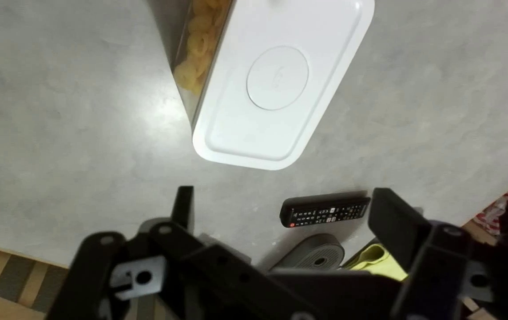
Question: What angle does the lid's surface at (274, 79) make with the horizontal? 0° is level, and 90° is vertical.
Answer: 3 degrees

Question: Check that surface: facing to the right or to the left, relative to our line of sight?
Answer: right

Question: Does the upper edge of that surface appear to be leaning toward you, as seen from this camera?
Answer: yep

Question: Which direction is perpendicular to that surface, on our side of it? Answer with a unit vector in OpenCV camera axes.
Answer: [0.32, 0.59, -0.74]

